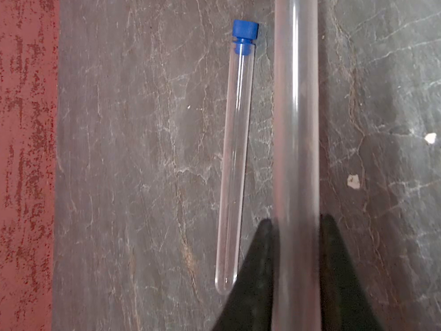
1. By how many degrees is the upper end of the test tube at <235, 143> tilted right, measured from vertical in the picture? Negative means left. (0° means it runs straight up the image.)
4
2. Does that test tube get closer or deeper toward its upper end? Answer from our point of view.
closer
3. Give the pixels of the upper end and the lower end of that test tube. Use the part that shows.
<244, 20> and <224, 294>
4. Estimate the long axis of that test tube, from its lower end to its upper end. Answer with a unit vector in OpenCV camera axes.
x=0.04, y=-0.94, z=-0.33
